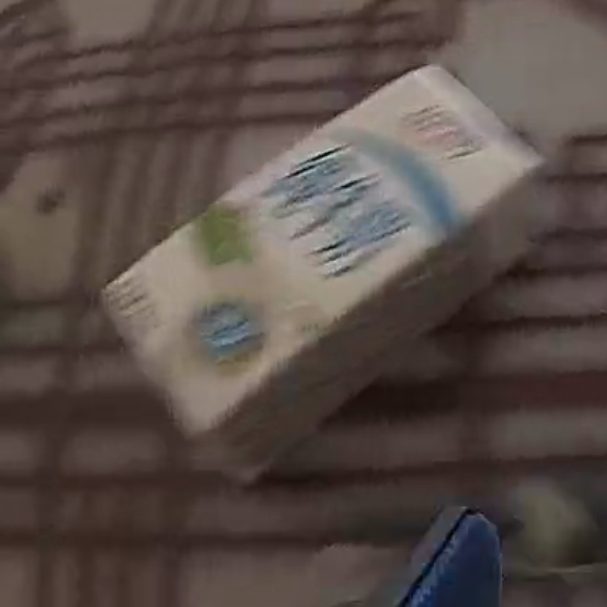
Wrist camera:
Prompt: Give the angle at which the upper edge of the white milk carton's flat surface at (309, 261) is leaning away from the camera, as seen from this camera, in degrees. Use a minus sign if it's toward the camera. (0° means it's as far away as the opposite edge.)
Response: 32

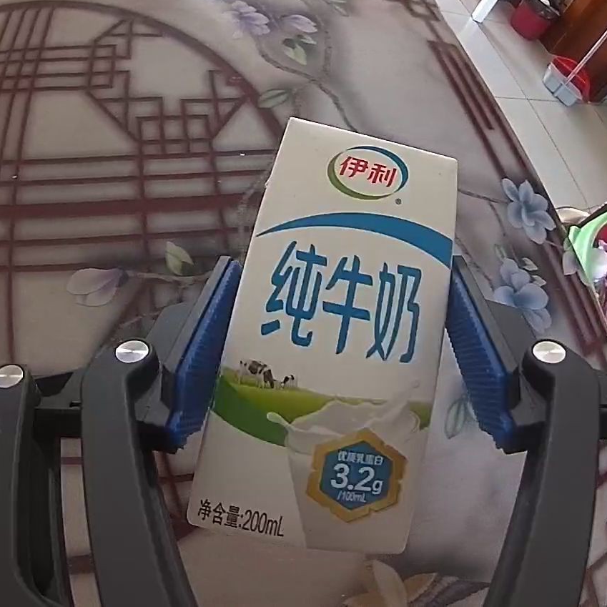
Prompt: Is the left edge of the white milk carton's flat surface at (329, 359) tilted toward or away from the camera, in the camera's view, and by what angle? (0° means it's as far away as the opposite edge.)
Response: toward the camera by 6°

